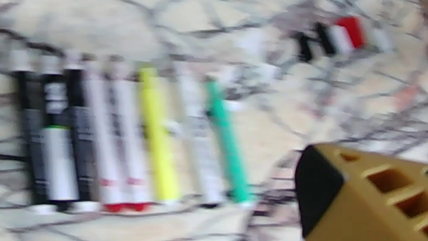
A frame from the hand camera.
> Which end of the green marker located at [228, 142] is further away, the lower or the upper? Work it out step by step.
Ends: upper [209, 77]; lower [245, 205]
Axis, lower to upper (right, down, forward): [-0.28, -0.94, 0.22]
Result: upper
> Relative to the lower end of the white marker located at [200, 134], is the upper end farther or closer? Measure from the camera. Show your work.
Ends: upper [181, 59]; lower [217, 206]
Axis, lower to upper (right, down, forward): [-0.25, -0.95, 0.18]
Result: farther
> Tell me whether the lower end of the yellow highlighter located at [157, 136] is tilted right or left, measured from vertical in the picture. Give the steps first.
Ends: lower [169, 204]; upper [145, 67]
Result: right
